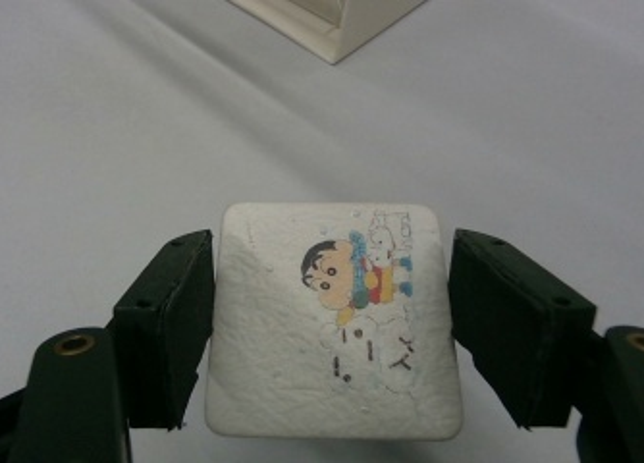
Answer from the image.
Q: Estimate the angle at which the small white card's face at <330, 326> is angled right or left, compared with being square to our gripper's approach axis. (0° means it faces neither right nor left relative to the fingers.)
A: left by 3°
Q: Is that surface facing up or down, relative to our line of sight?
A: up
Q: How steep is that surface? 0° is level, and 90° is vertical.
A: 7°
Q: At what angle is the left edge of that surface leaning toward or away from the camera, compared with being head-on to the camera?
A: toward by 2°
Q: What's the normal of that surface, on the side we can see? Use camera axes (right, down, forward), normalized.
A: [0.02, -0.39, -0.92]
